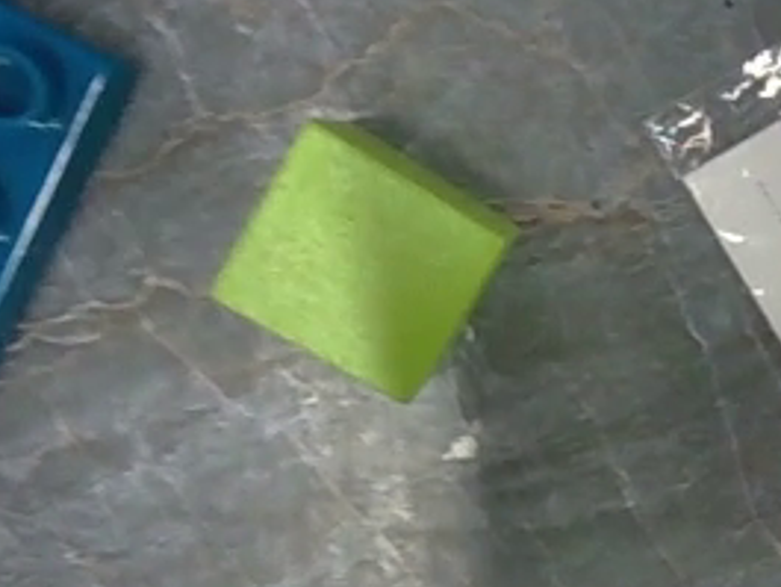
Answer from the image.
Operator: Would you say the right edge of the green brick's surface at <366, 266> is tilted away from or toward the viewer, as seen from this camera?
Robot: Toward the viewer.
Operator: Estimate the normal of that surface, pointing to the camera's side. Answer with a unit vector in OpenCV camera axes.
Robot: x=-0.16, y=0.11, z=-0.98
